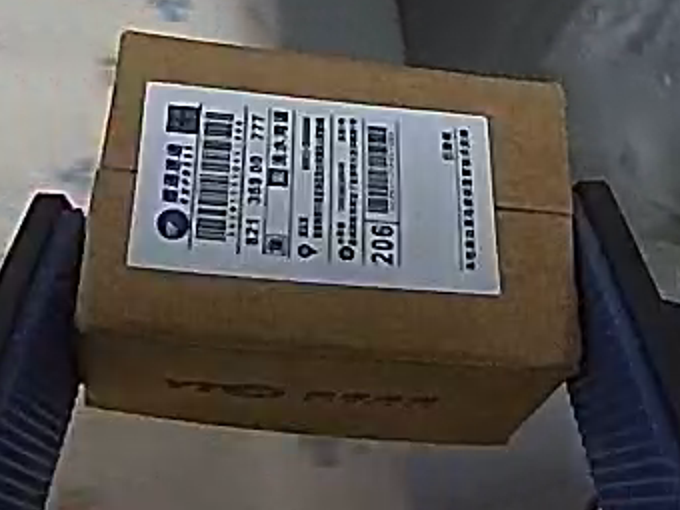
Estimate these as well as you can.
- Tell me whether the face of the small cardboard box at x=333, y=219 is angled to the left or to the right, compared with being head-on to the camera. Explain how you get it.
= Normal (right, down, forward): (0.18, -0.40, -0.90)
Result: Right
